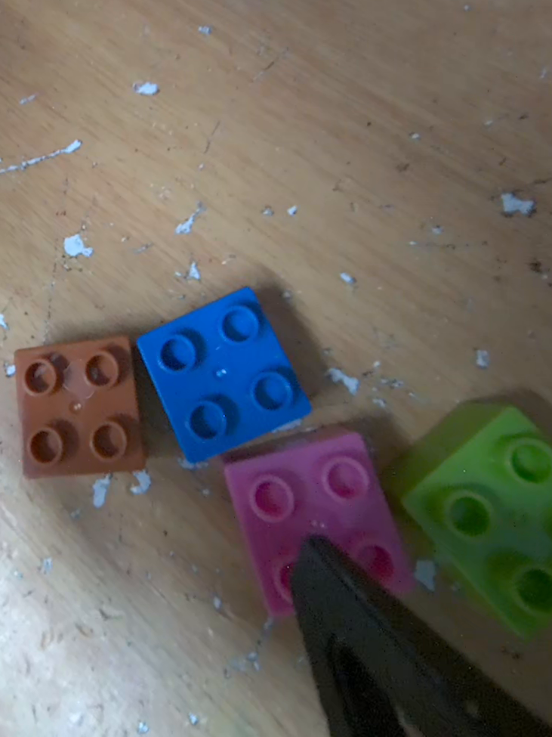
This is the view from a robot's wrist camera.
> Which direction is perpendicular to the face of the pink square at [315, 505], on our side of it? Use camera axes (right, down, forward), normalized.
[0.22, -0.01, -0.98]
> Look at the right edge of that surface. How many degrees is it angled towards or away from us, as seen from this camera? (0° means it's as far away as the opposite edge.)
16° away from us
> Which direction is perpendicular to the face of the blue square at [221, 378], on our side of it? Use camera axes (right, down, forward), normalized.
[0.21, -0.05, -0.98]
